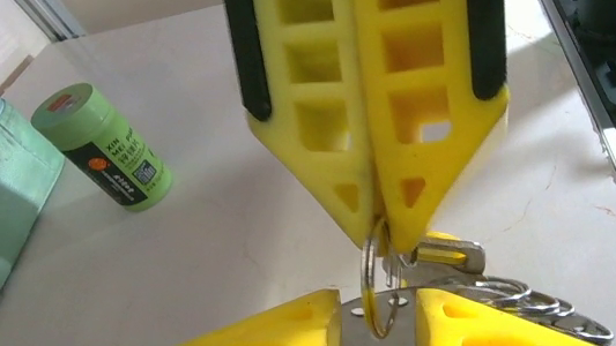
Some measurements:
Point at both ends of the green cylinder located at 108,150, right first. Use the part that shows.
160,200 and 51,96
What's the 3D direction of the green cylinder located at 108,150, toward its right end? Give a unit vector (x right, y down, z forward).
x=0.38, y=0.62, z=0.69
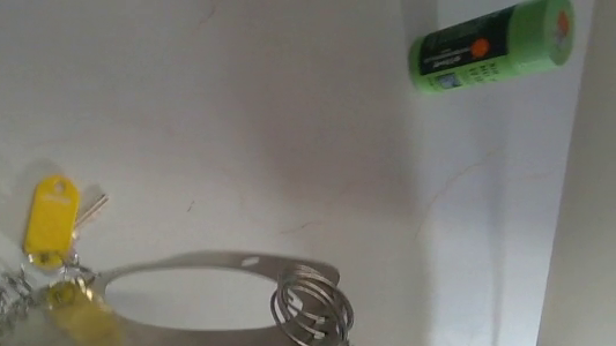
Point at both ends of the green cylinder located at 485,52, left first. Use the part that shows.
410,69 and 573,31
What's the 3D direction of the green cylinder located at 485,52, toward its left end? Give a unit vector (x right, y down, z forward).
x=-0.71, y=0.02, z=0.71
